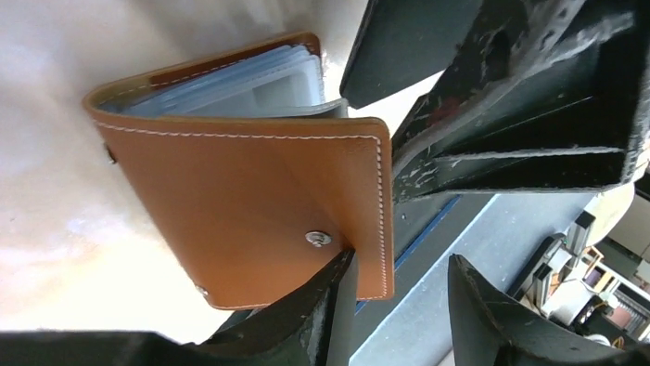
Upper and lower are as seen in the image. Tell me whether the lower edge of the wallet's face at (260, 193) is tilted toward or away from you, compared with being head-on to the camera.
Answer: away from me
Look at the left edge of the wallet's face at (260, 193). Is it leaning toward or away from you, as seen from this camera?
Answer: away from me
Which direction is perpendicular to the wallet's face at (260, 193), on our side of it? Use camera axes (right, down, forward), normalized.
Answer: (-0.11, 0.67, -0.74)
